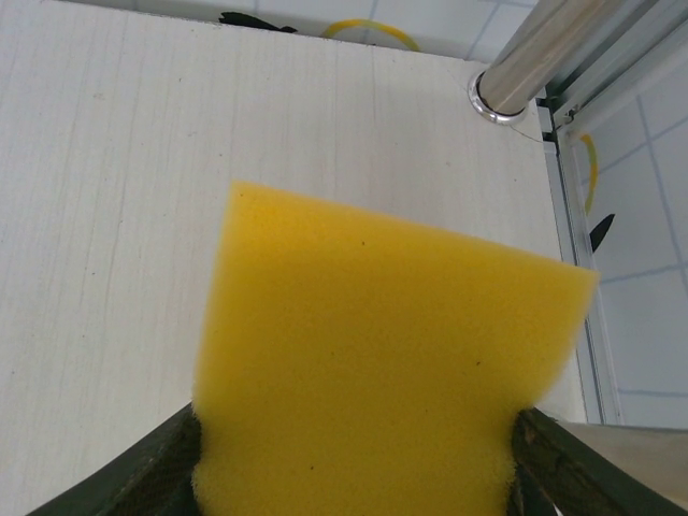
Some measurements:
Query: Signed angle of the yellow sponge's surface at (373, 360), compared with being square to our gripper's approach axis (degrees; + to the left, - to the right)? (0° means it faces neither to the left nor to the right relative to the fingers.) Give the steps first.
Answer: Normal (right, down, forward): x=0.09, y=0.10, z=-0.99
Fingers: x=0.02, y=-0.44, z=0.90
Result: -7
